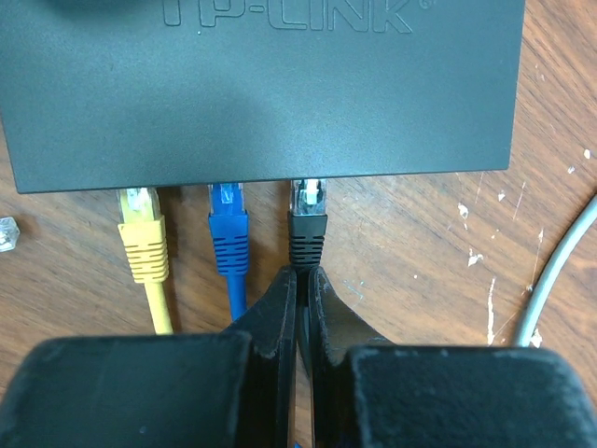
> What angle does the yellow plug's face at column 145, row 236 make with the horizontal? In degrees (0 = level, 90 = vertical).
5°
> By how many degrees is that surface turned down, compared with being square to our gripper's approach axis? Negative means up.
-31
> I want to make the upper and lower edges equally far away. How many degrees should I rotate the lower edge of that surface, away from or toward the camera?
Turn it 20° toward the camera
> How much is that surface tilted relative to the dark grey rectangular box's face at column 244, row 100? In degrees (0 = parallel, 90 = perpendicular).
7°
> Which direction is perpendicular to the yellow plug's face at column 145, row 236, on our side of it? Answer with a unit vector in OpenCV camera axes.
[0.22, 0.31, -0.92]
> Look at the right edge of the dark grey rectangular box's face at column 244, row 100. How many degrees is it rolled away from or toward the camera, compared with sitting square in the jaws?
12° away from the camera
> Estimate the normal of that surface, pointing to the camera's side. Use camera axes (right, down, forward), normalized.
[0.18, 0.20, -0.96]
